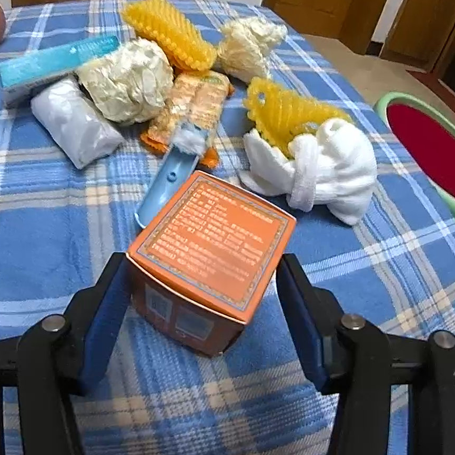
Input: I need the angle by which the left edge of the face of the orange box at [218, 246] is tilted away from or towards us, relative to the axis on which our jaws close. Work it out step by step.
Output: Normal (right, down, forward): (0.19, -0.57, -0.80)
Line between the fingertips: (1.00, 0.00, 0.07)
Result: Towards us by 7 deg
